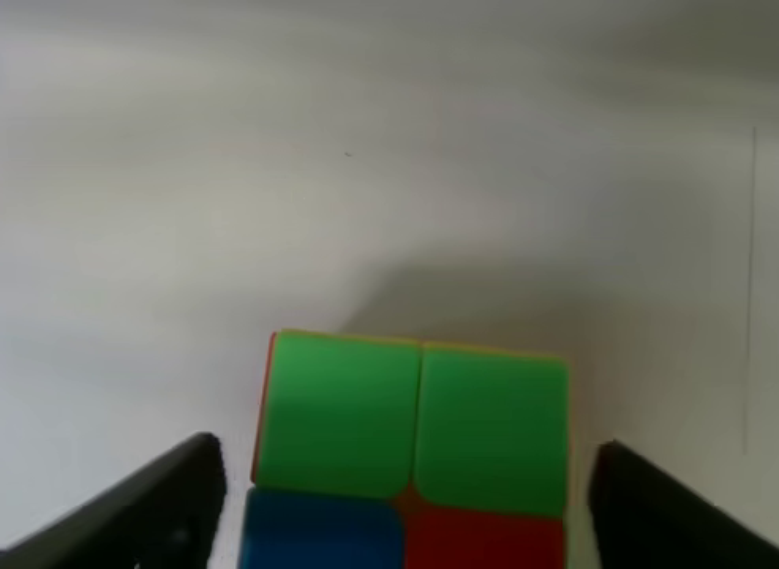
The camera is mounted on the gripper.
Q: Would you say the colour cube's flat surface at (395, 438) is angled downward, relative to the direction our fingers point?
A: No.
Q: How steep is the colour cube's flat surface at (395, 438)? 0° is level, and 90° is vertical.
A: 2°.
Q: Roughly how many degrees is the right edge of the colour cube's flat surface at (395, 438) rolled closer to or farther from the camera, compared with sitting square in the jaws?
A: 1° farther.
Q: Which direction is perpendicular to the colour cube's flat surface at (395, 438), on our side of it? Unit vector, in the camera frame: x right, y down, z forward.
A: [-0.02, -0.23, -0.97]
